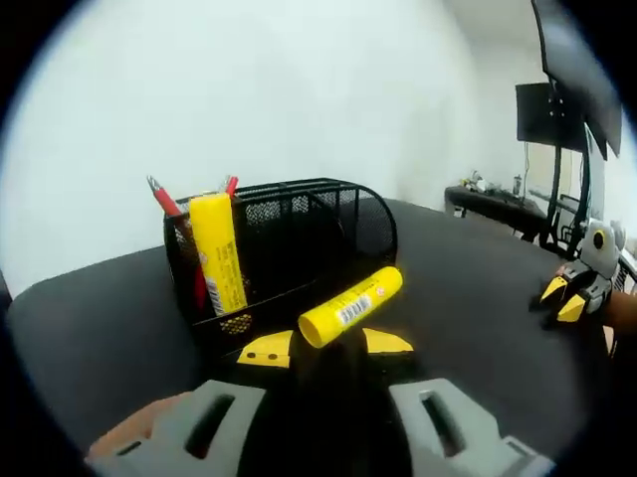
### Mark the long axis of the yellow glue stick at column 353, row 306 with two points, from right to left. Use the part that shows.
column 400, row 273 and column 303, row 336

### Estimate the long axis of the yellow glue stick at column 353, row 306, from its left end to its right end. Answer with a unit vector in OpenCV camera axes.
x=0.76, y=-0.24, z=0.60

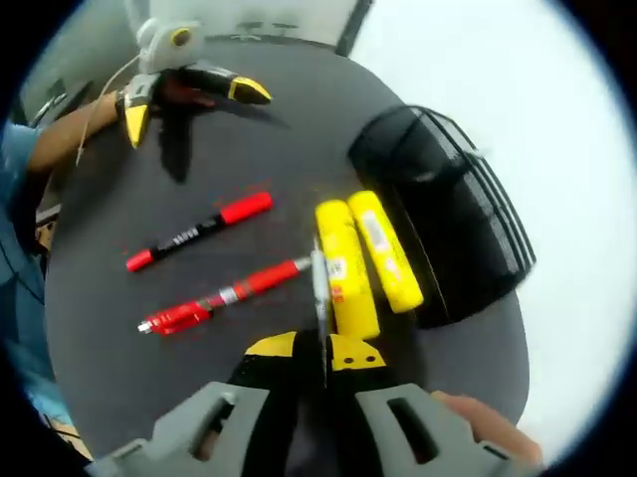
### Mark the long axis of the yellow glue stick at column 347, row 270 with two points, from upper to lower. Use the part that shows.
column 332, row 200 and column 360, row 340

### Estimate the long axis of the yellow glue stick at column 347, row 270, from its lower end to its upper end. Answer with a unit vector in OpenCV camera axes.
x=-0.15, y=-0.91, z=0.39

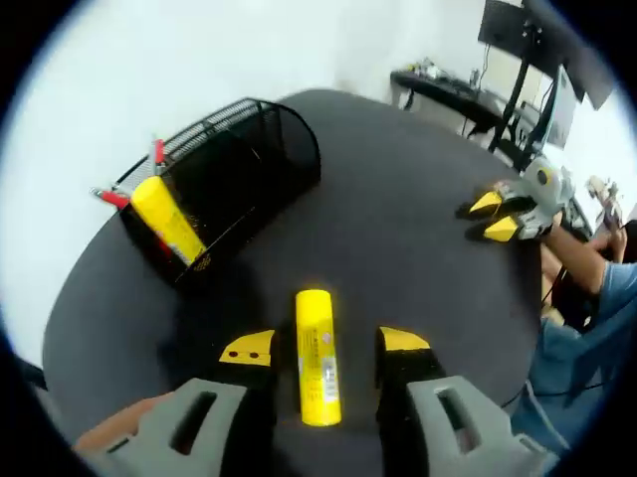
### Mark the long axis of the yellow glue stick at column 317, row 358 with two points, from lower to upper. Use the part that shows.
column 323, row 426 and column 312, row 289

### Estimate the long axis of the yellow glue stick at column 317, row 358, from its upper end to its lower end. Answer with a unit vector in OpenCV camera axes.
x=0.07, y=0.85, z=-0.52

